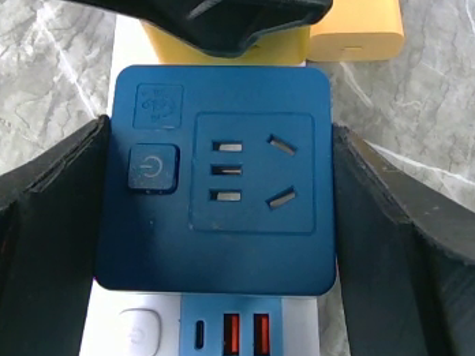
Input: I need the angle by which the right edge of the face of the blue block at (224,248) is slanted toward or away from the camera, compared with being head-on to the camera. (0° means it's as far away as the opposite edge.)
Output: 4° toward
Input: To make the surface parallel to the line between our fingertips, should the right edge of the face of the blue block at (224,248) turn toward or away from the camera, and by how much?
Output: Turn it 2° away from the camera
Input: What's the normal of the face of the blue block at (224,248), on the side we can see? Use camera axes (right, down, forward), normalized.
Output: [-0.05, -0.18, -0.98]
